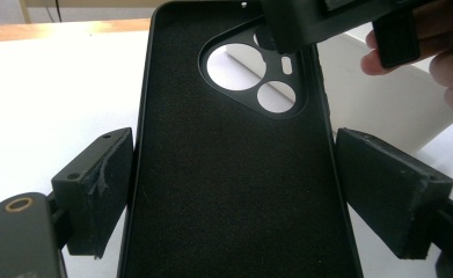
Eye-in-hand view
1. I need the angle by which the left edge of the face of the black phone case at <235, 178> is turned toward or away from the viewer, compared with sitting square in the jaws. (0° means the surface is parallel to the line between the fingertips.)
Away from the viewer by 1°
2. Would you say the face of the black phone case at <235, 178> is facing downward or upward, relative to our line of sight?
Upward
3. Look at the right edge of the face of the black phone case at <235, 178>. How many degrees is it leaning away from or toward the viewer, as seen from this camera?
Away from the viewer by 5°
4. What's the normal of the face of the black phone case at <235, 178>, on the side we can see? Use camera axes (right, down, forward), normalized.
(0.04, -0.45, -0.89)
